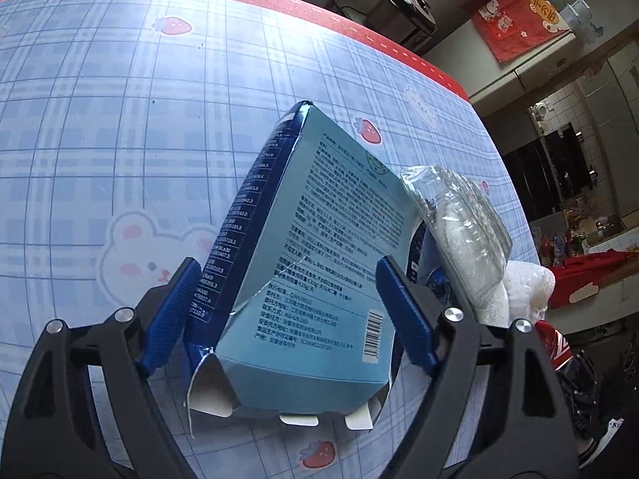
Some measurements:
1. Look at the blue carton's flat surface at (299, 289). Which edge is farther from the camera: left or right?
right
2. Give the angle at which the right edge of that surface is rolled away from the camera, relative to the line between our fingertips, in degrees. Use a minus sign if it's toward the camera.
34
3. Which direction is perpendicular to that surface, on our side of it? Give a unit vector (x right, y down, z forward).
x=0.65, y=-0.13, z=-0.74
